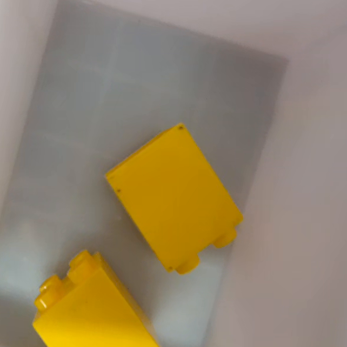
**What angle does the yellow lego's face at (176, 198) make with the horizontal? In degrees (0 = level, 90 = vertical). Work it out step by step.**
Normal (right, down, forward): x=0.20, y=0.00, z=-0.98
Up: x=0.20, y=0.03, z=-0.98
Result: 2°

